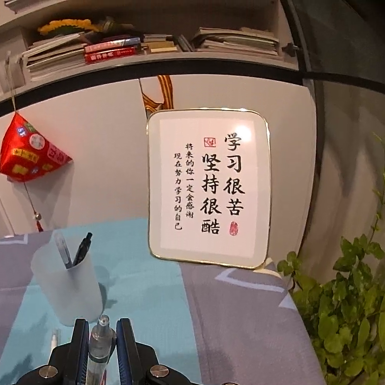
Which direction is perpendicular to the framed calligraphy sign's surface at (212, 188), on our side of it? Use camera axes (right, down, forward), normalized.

x=-0.12, y=-0.05, z=-0.99

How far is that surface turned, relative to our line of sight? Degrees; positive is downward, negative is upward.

-4

